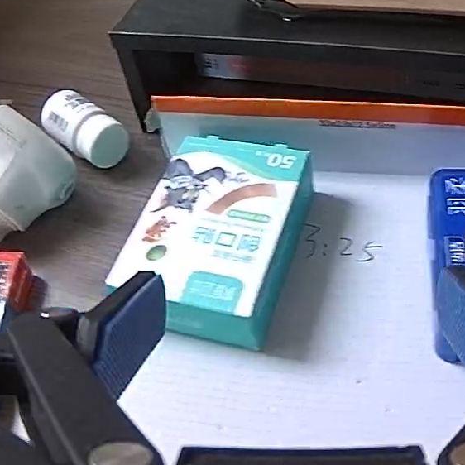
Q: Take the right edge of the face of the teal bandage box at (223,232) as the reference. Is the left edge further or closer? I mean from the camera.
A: further
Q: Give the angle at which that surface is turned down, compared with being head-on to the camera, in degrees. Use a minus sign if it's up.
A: -38
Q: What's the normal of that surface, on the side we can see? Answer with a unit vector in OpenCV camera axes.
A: (-0.17, -0.61, -0.77)
